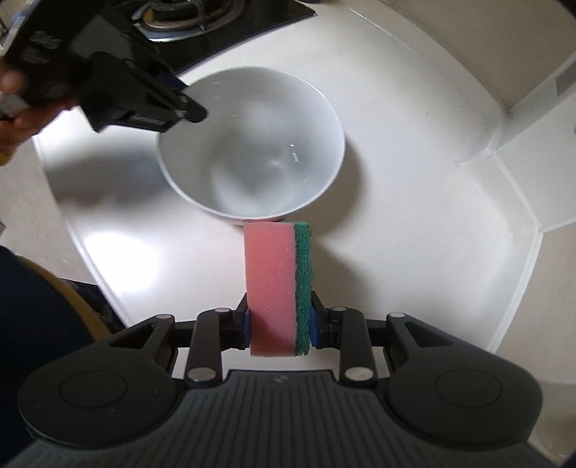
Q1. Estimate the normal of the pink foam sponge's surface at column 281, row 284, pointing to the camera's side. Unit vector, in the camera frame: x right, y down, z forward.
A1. (0.04, -0.04, -1.00)

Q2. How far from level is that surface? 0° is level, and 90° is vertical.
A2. 11°

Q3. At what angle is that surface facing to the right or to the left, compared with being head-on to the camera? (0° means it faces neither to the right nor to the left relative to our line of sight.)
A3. to the right by 1°

